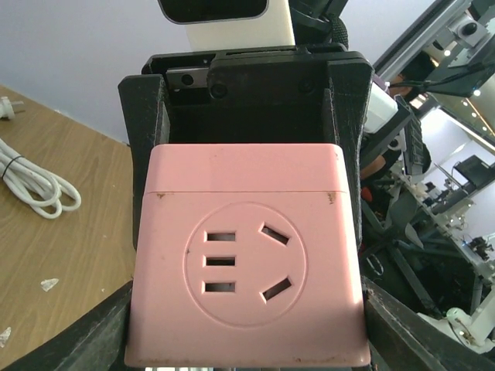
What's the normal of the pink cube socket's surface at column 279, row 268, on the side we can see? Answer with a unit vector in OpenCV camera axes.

[0.00, -0.36, -0.93]

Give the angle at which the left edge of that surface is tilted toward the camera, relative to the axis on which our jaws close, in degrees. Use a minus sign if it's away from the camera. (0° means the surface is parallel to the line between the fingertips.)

1

